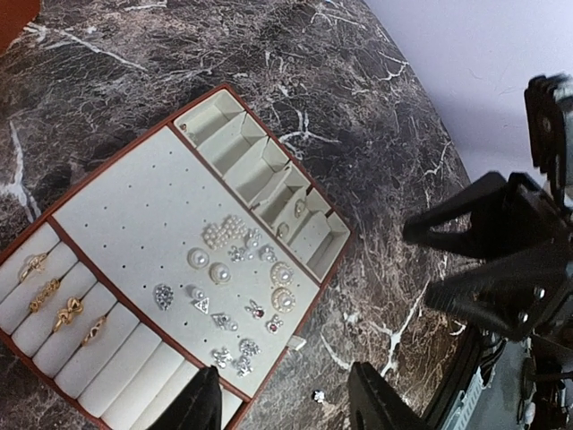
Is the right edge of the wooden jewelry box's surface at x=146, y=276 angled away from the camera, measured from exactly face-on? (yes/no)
yes
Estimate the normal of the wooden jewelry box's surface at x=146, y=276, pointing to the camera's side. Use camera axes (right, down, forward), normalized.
[0.56, -0.27, -0.78]
